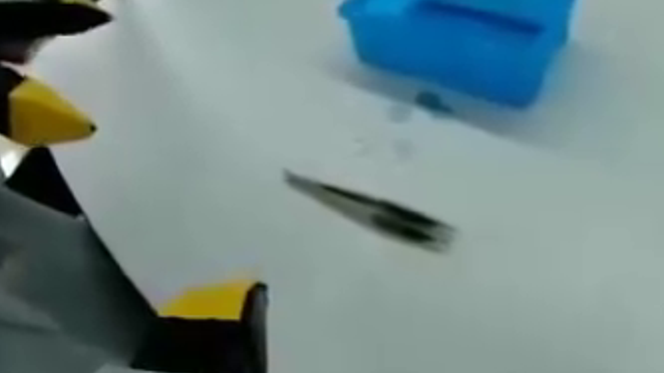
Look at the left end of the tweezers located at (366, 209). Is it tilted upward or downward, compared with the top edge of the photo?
Up
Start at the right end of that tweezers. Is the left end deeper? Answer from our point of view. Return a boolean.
True
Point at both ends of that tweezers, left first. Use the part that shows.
(283, 175) and (451, 239)
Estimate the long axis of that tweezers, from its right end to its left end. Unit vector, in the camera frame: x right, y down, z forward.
[-0.81, -0.30, 0.51]
